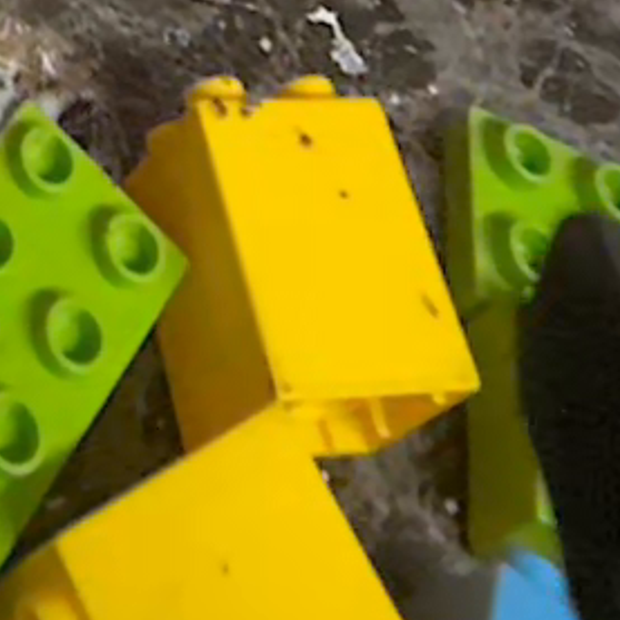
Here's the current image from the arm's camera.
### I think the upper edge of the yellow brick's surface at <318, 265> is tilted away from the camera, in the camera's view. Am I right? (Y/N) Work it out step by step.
Normal (right, down, forward): (0.46, -0.34, -0.82)
Result: Y

